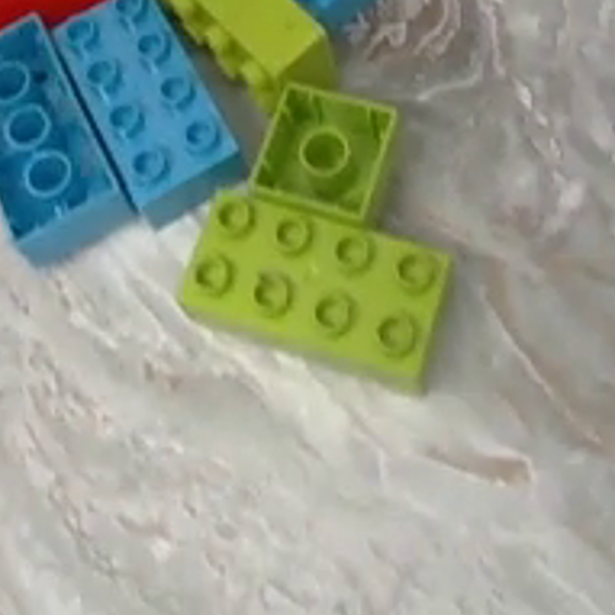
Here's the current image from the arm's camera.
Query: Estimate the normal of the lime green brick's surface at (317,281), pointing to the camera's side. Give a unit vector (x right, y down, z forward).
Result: x=-0.15, y=-0.28, z=-0.95
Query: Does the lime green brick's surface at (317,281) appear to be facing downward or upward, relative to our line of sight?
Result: upward
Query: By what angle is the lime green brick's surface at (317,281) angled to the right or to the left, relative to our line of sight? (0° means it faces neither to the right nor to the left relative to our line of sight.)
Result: to the left by 9 degrees
